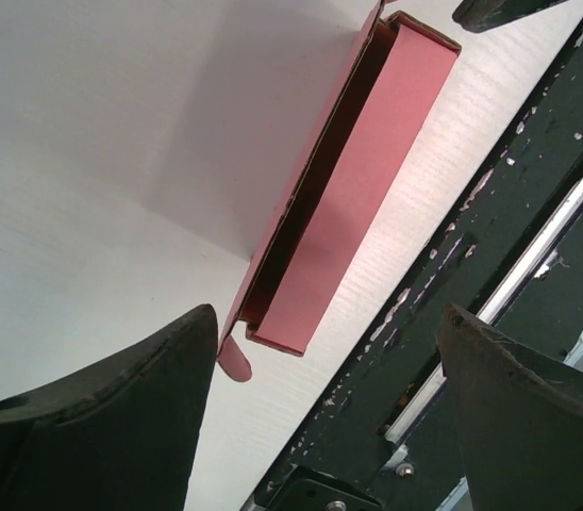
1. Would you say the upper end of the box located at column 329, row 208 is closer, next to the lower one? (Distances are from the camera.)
yes
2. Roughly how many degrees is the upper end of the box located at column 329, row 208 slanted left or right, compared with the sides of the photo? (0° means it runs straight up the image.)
26° right
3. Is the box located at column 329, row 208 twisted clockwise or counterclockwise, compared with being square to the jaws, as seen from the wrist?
clockwise
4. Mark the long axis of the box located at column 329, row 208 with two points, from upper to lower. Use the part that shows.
column 420, row 21 and column 244, row 382
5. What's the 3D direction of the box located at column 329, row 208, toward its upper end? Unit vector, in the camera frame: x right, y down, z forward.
(0.41, -0.86, -0.29)
